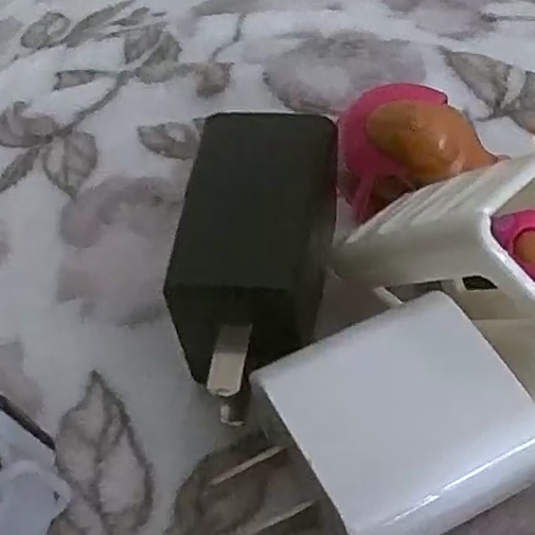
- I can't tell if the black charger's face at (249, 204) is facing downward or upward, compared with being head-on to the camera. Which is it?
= upward
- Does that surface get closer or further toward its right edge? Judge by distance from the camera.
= closer
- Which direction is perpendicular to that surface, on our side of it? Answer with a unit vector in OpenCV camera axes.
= x=-0.08, y=-0.61, z=-0.79
